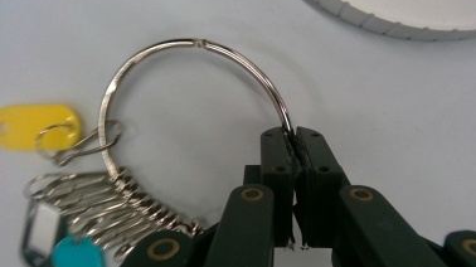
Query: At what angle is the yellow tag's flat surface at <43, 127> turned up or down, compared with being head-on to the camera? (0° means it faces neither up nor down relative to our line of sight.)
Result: 9° down
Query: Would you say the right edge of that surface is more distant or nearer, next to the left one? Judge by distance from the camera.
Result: nearer
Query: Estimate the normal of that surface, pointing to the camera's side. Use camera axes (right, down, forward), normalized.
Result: [-0.24, 0.12, -0.96]
